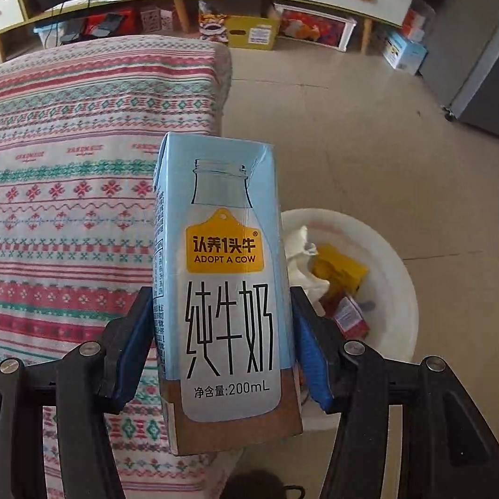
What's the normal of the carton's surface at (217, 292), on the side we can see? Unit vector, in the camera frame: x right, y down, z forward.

(0.33, -0.15, -0.93)

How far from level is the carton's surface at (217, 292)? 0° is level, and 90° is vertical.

17 degrees

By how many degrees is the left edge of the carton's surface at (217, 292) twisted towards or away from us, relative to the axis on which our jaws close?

towards by 14 degrees

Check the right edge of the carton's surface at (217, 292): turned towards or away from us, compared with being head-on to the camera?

away

